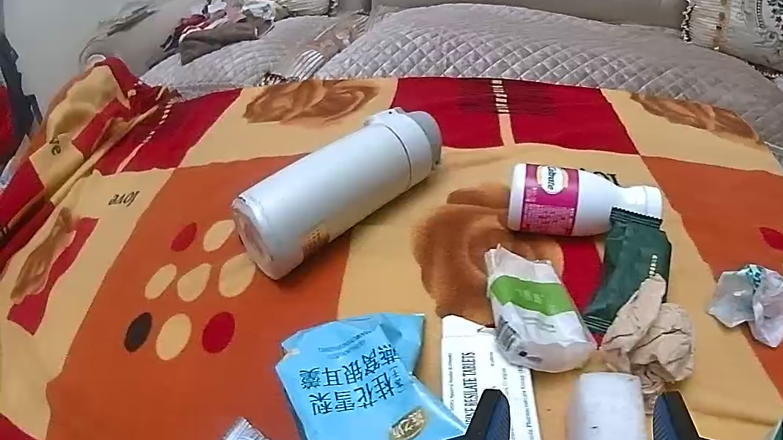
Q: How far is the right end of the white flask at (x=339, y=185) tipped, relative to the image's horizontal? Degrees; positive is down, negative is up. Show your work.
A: Ends: right (x=439, y=129); left (x=245, y=249)
Result: -32
